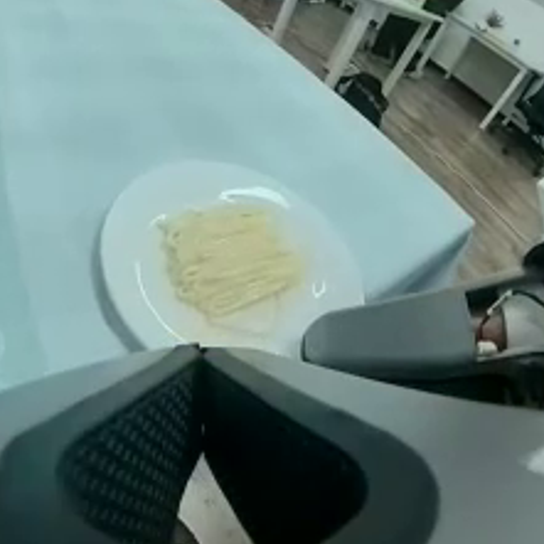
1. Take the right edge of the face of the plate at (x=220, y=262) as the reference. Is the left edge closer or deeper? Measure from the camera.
Closer.
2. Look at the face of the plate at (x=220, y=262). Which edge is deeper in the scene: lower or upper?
Upper.
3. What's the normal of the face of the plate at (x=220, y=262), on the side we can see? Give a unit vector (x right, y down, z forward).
(0.42, -0.46, -0.78)
